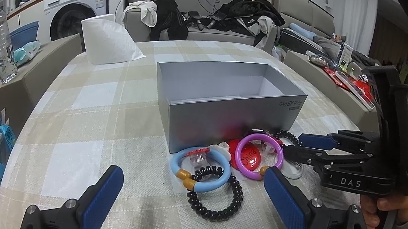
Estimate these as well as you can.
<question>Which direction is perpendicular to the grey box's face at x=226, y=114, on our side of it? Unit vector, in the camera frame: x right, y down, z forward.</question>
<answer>(0.32, 0.61, -0.72)</answer>
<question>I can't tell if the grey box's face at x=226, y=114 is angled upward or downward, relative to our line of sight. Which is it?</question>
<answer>Down.</answer>
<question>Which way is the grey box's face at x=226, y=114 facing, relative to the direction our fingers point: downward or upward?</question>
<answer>Down.</answer>
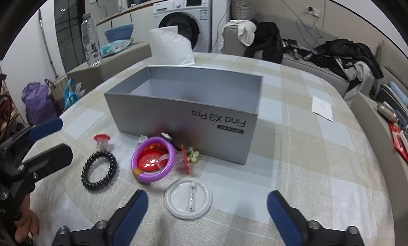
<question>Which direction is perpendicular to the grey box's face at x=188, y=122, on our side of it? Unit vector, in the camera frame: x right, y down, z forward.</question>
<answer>(-0.35, 0.57, -0.74)</answer>
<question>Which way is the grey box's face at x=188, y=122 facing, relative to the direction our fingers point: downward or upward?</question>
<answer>Down.</answer>
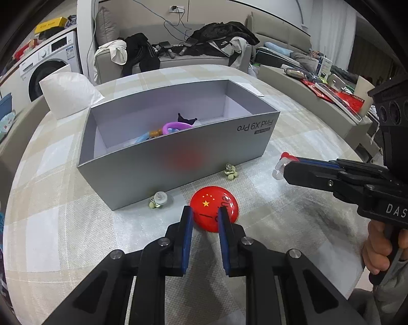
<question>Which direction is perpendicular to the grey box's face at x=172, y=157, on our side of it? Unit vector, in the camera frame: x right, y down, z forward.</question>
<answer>(0.45, 0.67, -0.59)</answer>
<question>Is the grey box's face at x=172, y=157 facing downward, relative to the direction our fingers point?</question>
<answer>Yes.</answer>
